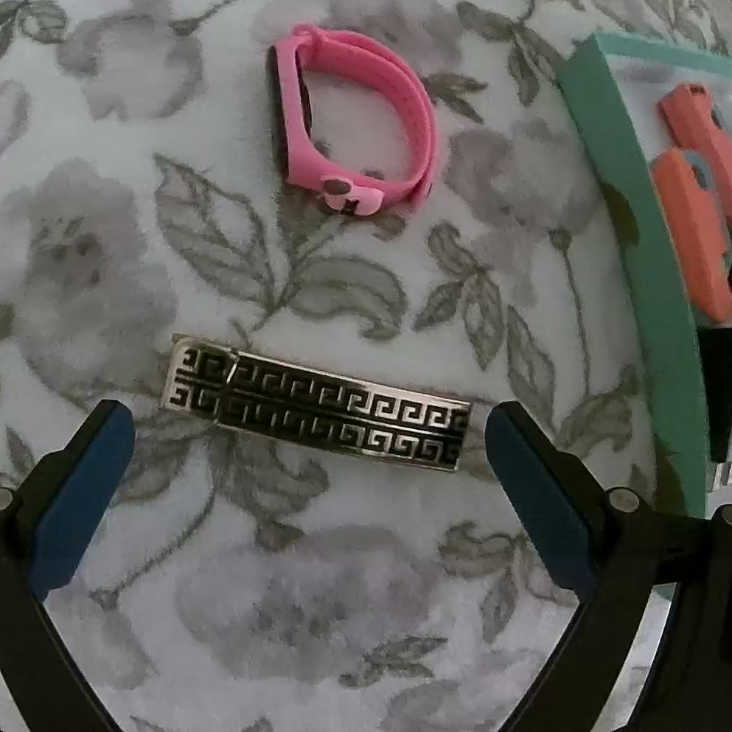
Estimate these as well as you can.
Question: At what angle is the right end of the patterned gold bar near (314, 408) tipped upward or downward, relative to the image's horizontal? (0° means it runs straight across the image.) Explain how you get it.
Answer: Ends: right (464, 440); left (166, 368)
Result: downward by 14 degrees

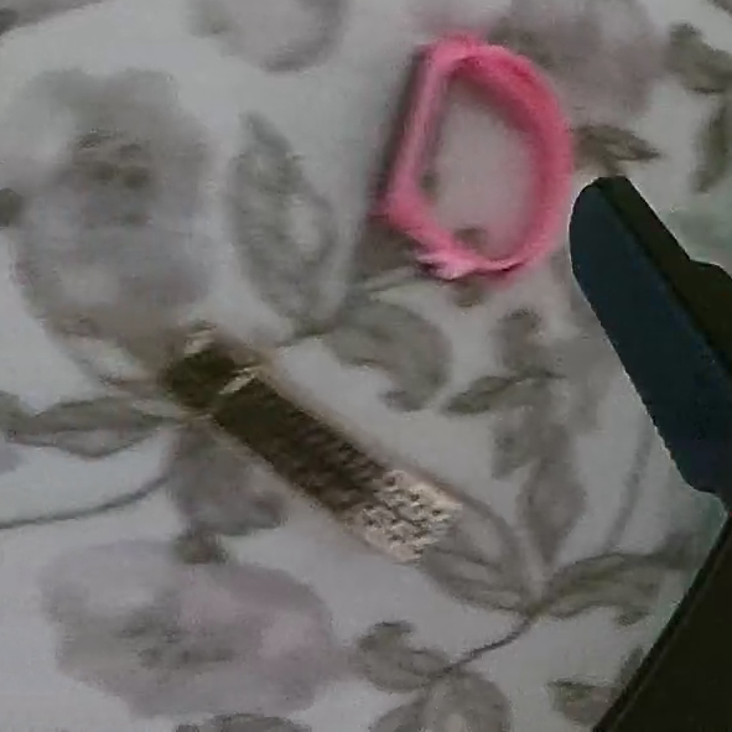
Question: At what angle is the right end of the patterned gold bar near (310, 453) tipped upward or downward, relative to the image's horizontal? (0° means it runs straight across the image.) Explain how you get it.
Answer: Ends: right (444, 548); left (182, 348)
Result: downward by 37 degrees

